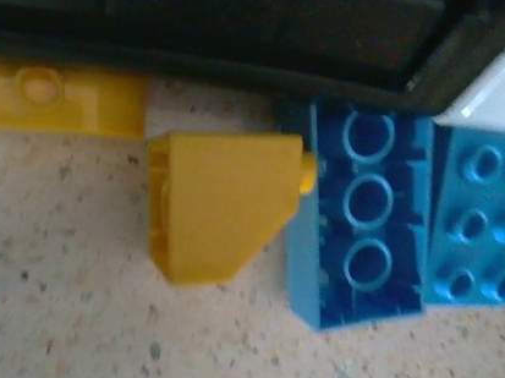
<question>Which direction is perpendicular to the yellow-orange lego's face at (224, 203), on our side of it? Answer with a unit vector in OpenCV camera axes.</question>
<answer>(0.34, 0.07, -0.94)</answer>
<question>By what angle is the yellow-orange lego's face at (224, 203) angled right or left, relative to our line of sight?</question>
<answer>17 degrees right</answer>
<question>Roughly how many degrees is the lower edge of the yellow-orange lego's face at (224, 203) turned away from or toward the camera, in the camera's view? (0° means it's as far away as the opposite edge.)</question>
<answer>6 degrees away from the camera</answer>
